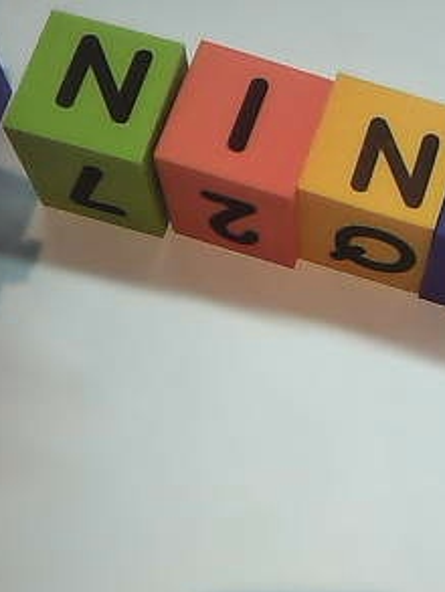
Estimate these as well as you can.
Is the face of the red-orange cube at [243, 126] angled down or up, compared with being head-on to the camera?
up
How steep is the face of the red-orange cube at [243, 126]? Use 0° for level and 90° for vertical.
0 degrees
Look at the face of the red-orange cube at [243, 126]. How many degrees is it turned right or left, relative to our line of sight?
2 degrees left
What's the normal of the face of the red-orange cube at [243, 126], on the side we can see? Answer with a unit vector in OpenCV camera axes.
(-0.06, -0.43, -0.90)
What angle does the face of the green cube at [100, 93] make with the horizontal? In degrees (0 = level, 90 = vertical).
0 degrees
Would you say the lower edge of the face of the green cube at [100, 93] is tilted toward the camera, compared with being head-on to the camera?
yes
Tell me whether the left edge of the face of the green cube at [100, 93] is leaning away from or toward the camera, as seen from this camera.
away from the camera
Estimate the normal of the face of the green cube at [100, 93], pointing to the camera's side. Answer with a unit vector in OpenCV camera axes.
(-0.07, -0.43, -0.90)
